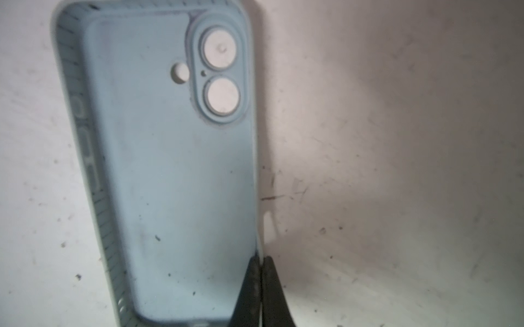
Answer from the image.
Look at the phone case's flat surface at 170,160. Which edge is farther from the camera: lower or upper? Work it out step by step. Normal (right, down, forward): (0.01, 0.21, -0.98)
Result: The lower edge
